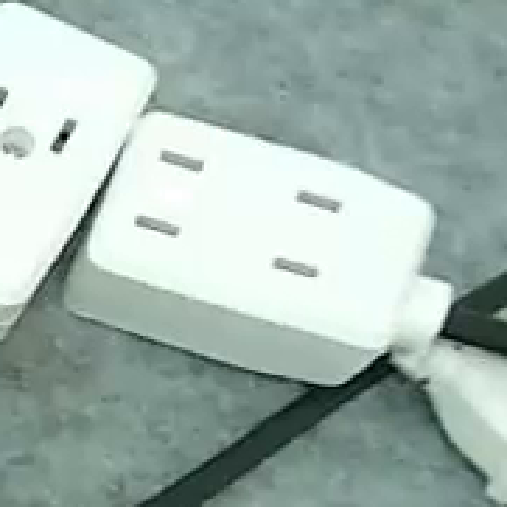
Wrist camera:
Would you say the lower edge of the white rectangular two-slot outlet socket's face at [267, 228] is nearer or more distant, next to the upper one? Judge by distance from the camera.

nearer

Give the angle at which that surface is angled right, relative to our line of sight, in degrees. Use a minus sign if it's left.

22

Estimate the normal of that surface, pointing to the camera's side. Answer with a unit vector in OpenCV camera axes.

(0.34, -0.44, -0.83)

